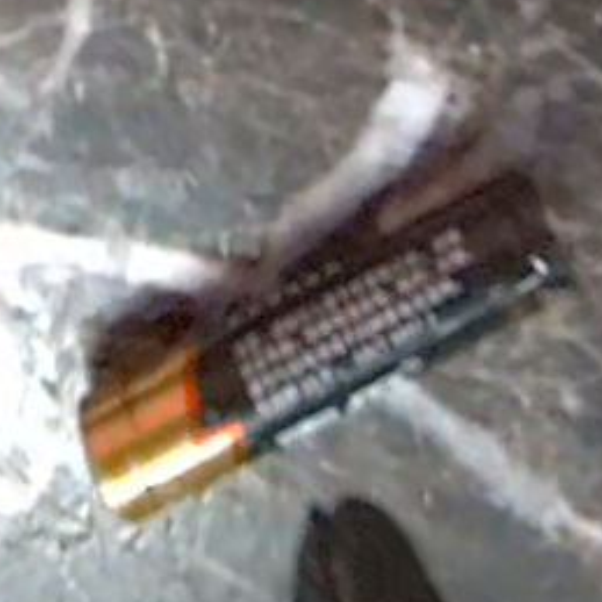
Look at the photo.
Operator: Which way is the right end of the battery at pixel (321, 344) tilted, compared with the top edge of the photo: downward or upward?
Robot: Up.
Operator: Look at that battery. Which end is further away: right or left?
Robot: Left.
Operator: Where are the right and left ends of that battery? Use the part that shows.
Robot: (550, 219) and (90, 470)
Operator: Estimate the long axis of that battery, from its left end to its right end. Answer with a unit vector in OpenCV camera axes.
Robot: x=0.88, y=-0.45, z=-0.17
